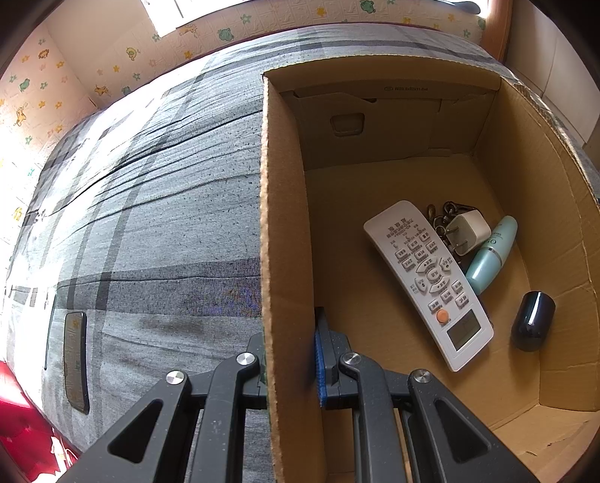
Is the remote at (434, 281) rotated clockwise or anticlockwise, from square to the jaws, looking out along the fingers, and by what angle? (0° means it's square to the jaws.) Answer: 35 deg anticlockwise
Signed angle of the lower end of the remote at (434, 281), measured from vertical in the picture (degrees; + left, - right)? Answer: -32
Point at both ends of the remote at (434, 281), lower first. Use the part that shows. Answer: (475, 359) and (383, 208)
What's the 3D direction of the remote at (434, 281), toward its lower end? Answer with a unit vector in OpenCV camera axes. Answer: x=0.48, y=0.79, z=-0.38
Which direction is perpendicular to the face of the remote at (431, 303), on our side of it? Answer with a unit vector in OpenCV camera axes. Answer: x=-0.17, y=-0.33, z=-0.93
